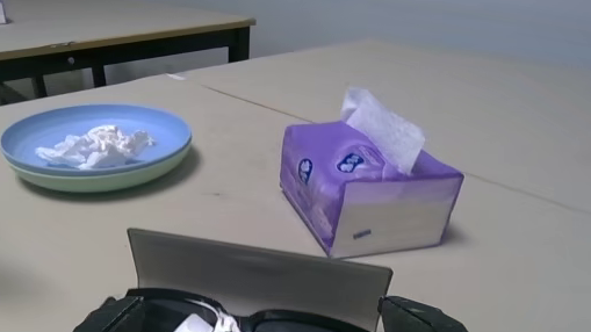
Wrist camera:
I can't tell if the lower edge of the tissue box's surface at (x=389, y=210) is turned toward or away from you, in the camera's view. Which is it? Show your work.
Normal (right, down, forward): x=0.33, y=0.36, z=-0.87
Result: away

